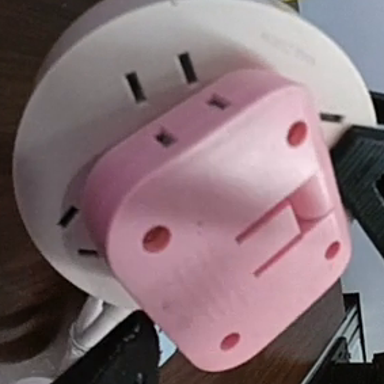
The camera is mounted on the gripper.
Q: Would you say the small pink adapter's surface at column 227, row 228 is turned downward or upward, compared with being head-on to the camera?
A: down
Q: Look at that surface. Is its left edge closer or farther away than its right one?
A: closer
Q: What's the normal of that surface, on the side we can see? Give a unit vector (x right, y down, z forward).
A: [0.39, 0.43, -0.81]
